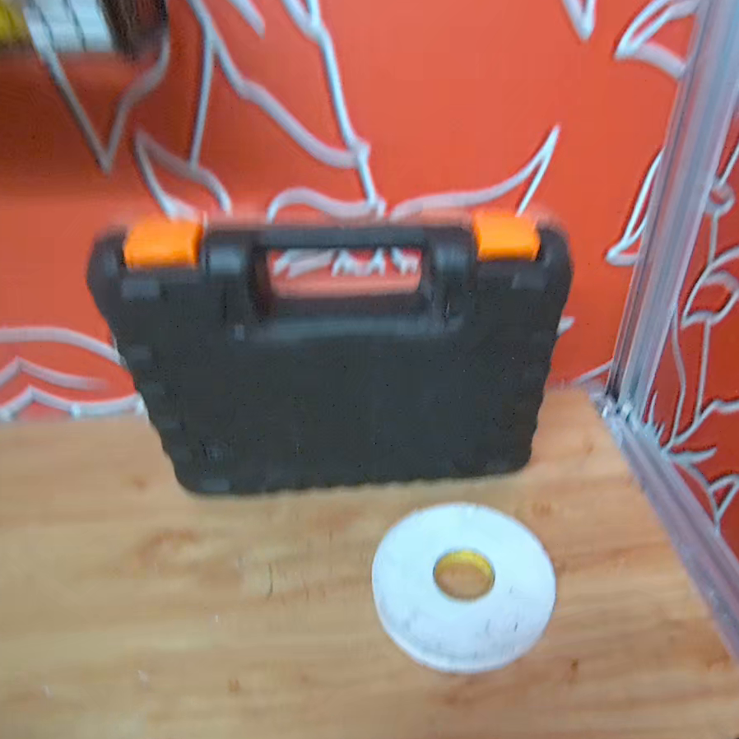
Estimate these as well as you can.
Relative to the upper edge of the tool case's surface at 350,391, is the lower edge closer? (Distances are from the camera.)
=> no
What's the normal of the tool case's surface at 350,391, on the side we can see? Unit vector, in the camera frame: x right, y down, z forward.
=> (0.04, 0.65, -0.76)
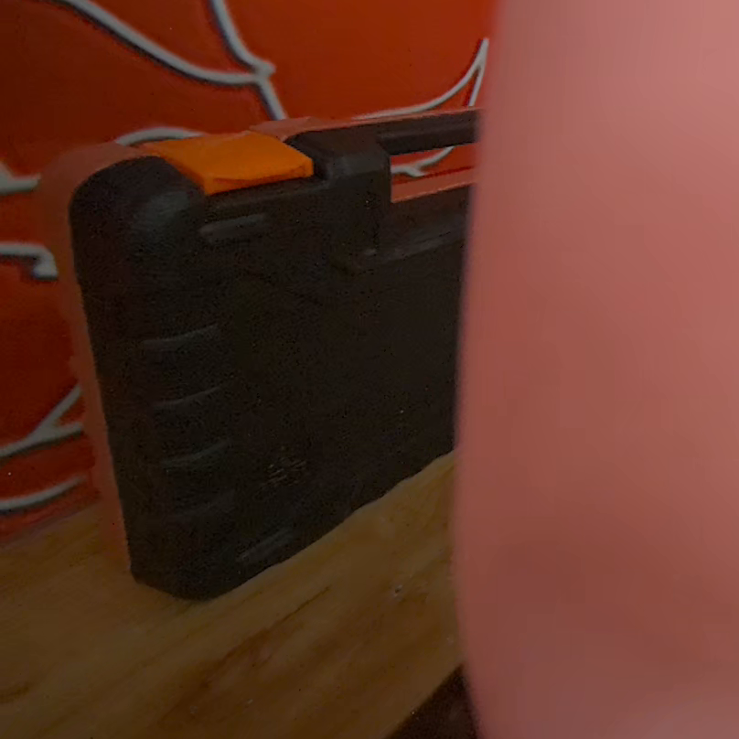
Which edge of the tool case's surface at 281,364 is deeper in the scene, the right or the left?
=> right
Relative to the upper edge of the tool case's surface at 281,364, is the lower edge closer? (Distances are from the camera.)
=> no
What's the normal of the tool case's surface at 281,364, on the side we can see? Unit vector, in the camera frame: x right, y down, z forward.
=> (0.59, 0.44, -0.68)
